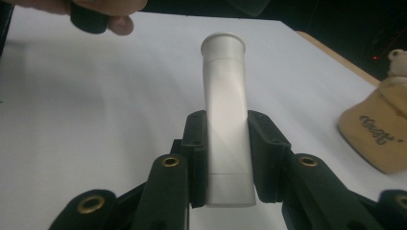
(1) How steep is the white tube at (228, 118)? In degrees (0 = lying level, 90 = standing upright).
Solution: 18°
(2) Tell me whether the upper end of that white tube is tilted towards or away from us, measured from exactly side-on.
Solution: away
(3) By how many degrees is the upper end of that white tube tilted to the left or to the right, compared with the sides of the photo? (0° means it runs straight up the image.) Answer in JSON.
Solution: {"direction": "left", "degrees": 4}
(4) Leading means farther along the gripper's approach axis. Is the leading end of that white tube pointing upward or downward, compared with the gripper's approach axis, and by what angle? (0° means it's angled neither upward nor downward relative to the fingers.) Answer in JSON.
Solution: {"direction": "up", "degrees": 45}
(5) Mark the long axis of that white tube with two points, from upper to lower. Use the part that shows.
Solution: (221, 32) and (234, 206)
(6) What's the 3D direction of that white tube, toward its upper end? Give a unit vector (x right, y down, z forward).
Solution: [-0.02, -0.89, 0.45]
